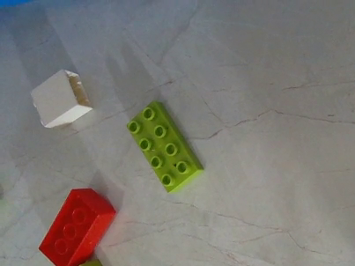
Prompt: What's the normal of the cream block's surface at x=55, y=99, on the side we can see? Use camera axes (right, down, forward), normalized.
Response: (-0.52, -0.10, -0.85)

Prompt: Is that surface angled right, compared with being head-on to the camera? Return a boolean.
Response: False

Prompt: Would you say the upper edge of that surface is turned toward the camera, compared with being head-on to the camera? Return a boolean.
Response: False

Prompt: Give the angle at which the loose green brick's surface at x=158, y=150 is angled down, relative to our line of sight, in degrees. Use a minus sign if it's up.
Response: -4

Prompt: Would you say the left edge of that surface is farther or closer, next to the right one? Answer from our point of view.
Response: Farther.

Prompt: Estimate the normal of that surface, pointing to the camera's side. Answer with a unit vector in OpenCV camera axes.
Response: (-0.51, -0.10, -0.85)

